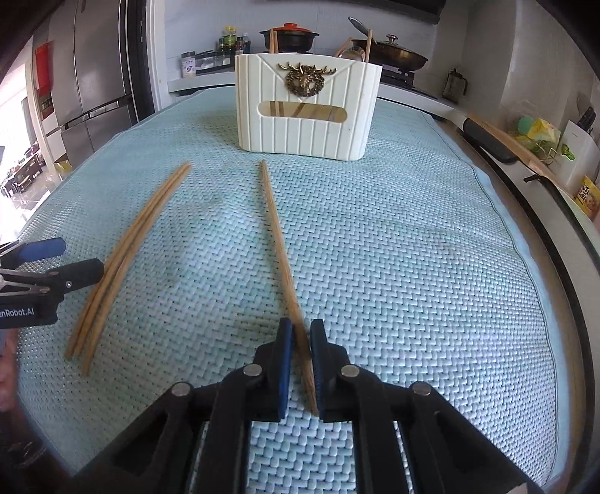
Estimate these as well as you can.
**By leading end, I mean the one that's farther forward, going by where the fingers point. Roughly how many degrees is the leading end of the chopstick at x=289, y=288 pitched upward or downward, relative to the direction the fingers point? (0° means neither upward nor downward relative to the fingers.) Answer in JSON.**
{"direction": "up", "degrees": 38}

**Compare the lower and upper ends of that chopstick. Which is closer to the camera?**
lower

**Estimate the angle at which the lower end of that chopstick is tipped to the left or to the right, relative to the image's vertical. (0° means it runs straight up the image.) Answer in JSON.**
{"direction": "right", "degrees": 13}

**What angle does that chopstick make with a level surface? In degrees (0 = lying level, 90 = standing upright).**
0 deg

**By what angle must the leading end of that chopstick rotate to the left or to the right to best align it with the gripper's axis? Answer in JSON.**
{"turn": "right", "degrees": 15}

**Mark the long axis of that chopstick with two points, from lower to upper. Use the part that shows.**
x=319, y=414 and x=262, y=160

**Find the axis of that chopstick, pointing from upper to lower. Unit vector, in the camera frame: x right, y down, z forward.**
(0.21, 0.73, -0.65)

